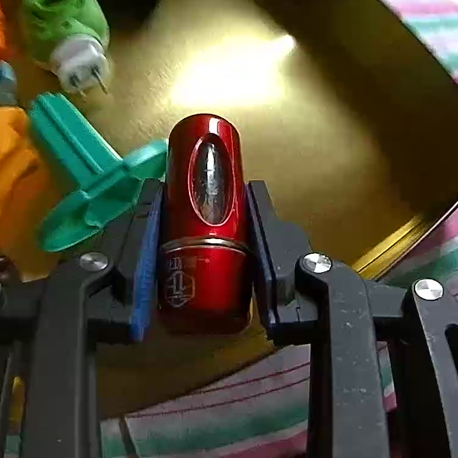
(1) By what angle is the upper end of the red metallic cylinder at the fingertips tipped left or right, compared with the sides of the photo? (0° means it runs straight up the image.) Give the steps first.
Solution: Ends: upper (x=205, y=114); lower (x=201, y=334)
Result: 1 degree right.
